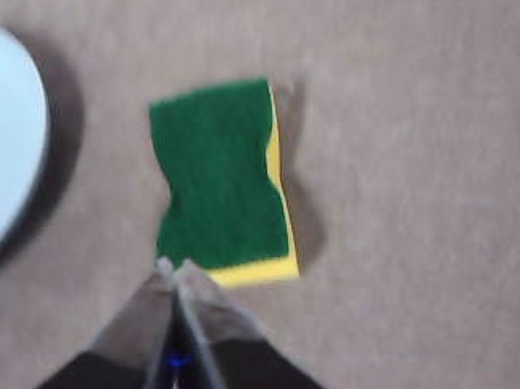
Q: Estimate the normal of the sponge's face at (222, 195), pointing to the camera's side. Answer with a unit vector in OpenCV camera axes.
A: (-0.23, -0.33, -0.92)
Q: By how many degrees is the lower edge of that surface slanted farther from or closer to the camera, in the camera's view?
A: 20 deg closer
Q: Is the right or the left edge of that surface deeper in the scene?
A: Left
